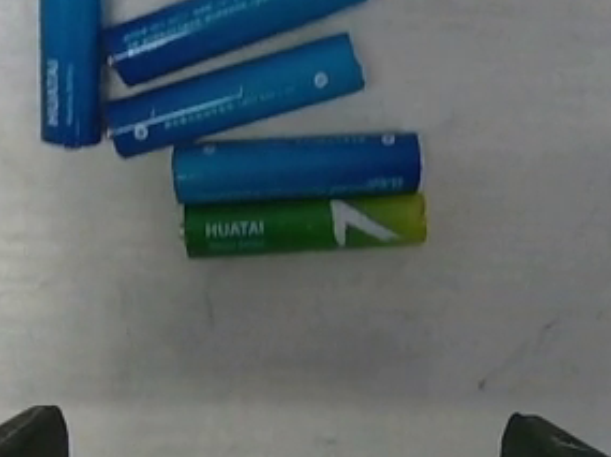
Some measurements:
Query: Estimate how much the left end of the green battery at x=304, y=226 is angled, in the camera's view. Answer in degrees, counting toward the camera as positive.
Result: 2
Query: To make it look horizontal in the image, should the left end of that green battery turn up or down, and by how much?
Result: Turn it 3° up.
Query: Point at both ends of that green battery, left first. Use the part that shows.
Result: x=183, y=233 and x=426, y=219
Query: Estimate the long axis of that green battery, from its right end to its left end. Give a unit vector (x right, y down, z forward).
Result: (-1.00, 0.06, -0.04)
